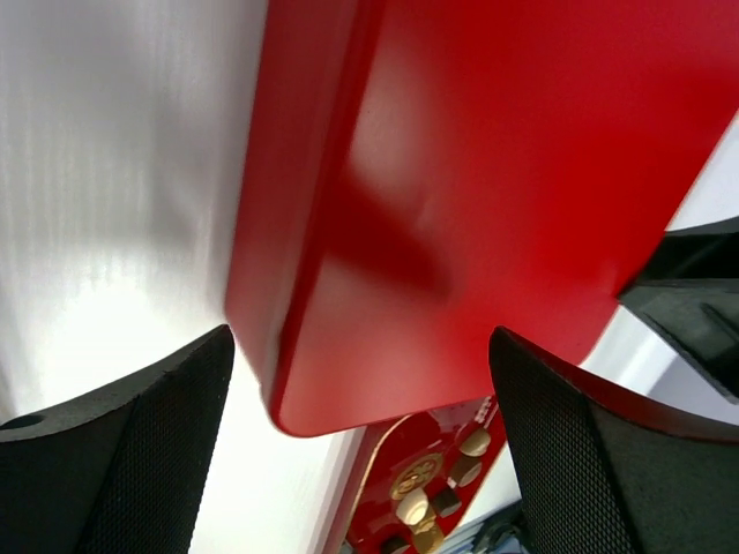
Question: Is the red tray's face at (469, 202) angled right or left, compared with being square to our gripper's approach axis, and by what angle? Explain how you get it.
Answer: Normal (right, down, forward): (0.47, 0.52, -0.71)
Fingers: (-0.01, -0.77, 0.64)
Result: 28 degrees right

